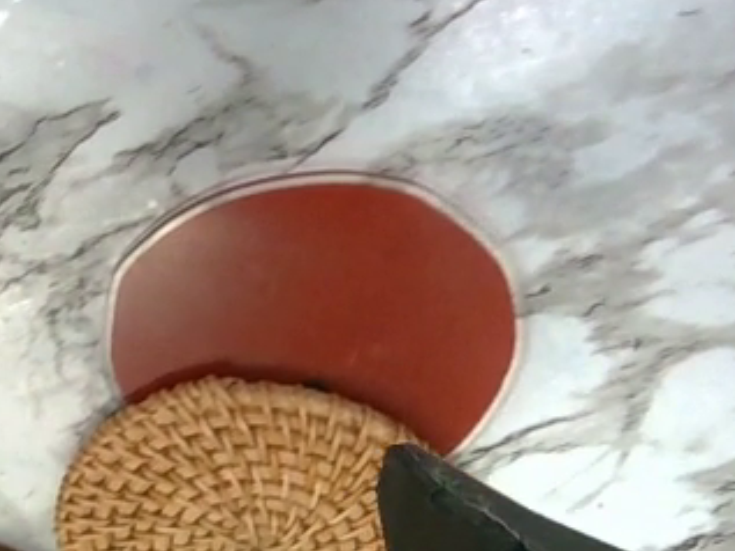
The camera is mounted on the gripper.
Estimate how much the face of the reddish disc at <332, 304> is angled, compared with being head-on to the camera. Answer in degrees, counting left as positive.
-4

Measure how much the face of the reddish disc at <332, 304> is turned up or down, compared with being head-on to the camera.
29° down

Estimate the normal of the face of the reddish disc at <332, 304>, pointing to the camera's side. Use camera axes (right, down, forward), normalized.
(0.10, 0.45, -0.89)

